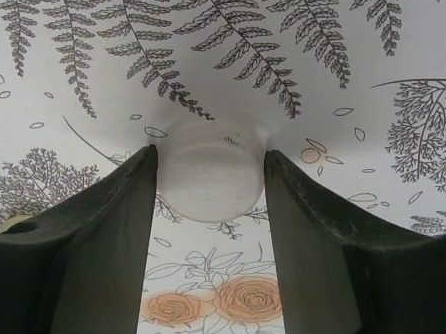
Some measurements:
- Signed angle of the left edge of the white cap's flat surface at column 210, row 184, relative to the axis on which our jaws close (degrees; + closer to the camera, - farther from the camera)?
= -2
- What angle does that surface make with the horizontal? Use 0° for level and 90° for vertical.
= 5°.
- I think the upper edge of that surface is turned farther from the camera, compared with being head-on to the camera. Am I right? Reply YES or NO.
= NO
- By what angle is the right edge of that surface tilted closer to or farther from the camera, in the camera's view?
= Closer to the camera by 3°.
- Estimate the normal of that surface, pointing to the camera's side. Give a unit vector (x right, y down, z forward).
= [-0.01, 0.57, -0.82]
